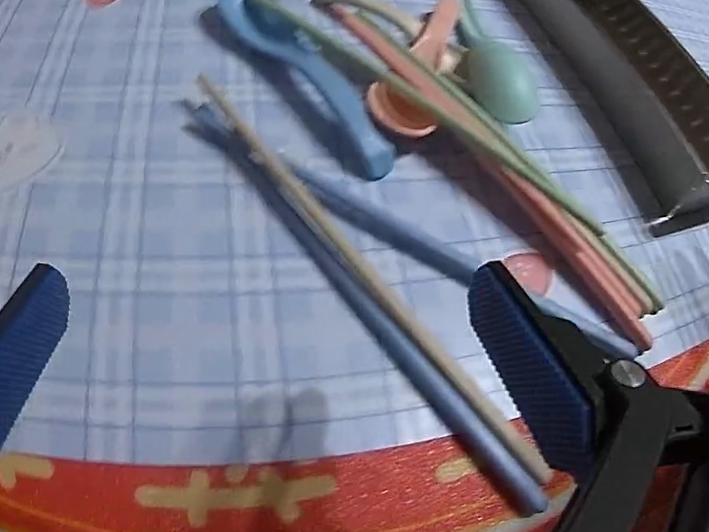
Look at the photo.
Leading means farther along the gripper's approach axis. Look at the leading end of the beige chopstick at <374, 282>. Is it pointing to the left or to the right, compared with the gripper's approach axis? to the left
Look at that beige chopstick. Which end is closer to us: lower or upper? the lower end
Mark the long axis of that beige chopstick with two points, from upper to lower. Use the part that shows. <197, 76> and <549, 480>
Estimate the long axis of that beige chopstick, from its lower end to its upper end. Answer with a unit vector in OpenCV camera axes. (-0.63, -0.74, 0.23)
